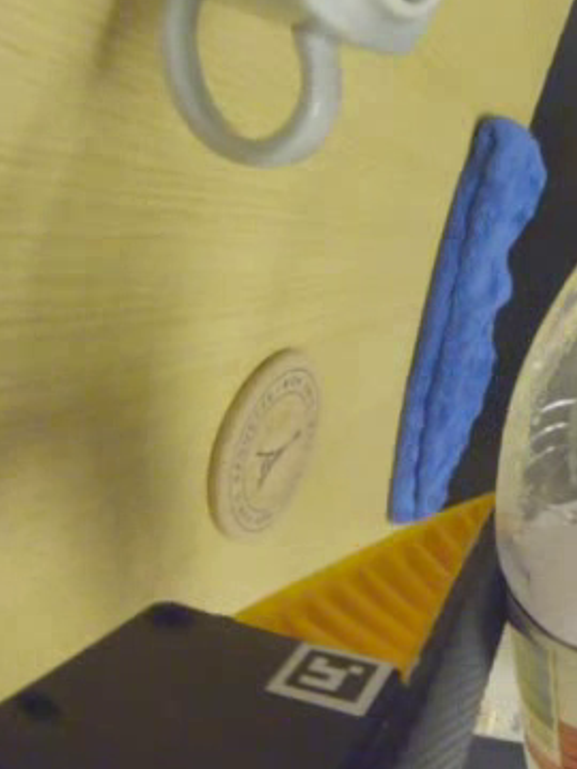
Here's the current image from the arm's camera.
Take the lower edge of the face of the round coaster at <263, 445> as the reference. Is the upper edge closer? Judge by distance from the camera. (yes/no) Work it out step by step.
Normal (right, down, forward): [0.88, 0.28, -0.39]
Result: Yes
